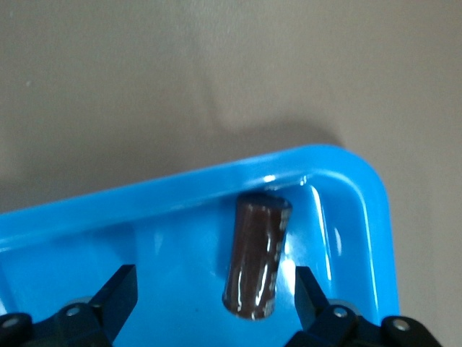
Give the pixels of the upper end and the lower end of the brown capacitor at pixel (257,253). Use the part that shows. (266,193) and (246,320)
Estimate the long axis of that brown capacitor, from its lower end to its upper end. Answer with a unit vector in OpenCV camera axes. x=0.12, y=-0.97, z=-0.21
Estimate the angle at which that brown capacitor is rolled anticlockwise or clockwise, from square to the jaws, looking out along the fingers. clockwise by 8°
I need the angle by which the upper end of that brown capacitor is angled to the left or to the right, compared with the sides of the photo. right by 9°
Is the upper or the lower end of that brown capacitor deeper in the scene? lower
